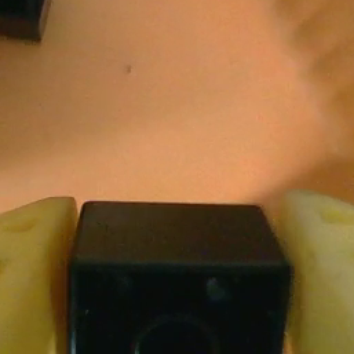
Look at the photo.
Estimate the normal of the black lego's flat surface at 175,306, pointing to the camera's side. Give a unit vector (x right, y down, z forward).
(0.05, 0.44, -0.89)
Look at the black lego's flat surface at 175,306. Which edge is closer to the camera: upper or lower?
Upper
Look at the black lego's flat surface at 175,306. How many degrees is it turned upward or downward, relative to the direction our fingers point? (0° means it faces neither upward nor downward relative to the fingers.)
Up by 15°
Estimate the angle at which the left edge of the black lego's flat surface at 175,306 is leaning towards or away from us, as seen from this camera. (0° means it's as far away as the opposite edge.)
Towards by 3°
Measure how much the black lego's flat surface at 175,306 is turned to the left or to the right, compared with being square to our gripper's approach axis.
Right by 2°
